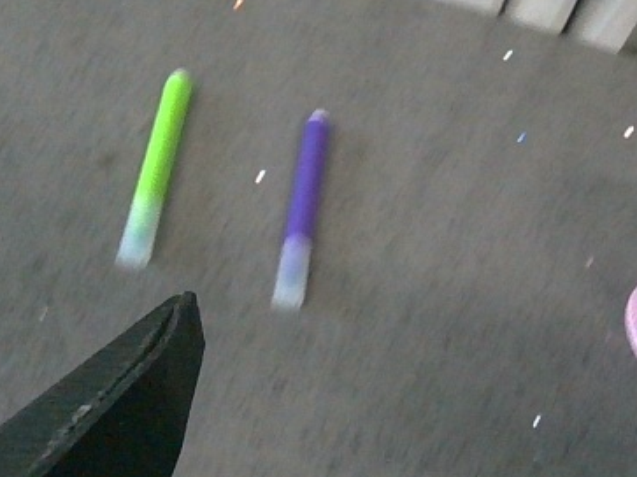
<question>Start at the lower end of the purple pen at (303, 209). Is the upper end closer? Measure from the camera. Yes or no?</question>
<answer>No.</answer>
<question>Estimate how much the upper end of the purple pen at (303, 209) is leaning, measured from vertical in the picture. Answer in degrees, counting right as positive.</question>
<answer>10</answer>
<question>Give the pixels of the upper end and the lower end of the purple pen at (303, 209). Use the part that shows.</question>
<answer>(319, 110) and (286, 310)</answer>
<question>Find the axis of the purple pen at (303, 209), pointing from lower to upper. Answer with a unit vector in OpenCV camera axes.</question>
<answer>(0.12, -0.84, 0.52)</answer>
